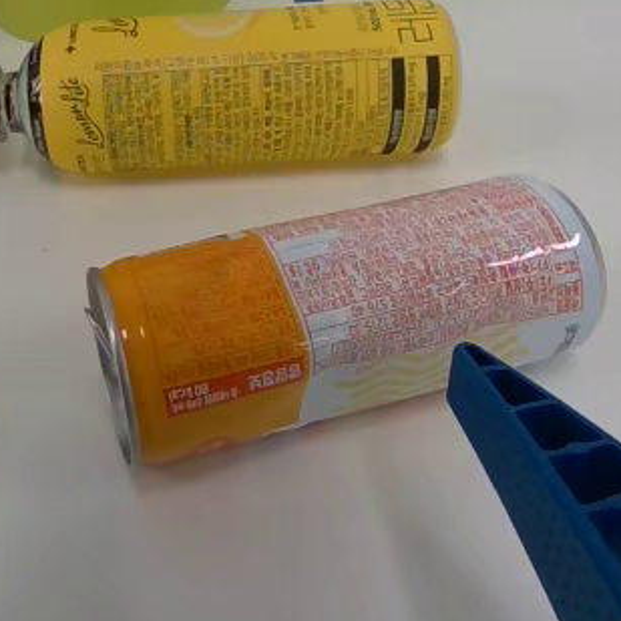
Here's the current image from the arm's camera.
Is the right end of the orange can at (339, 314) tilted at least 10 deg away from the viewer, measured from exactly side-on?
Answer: Yes.
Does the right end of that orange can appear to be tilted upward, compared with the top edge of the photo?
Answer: Yes.
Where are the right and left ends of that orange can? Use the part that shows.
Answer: (596, 242) and (103, 379)
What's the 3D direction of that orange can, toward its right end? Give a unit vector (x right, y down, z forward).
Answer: (0.91, -0.26, 0.32)
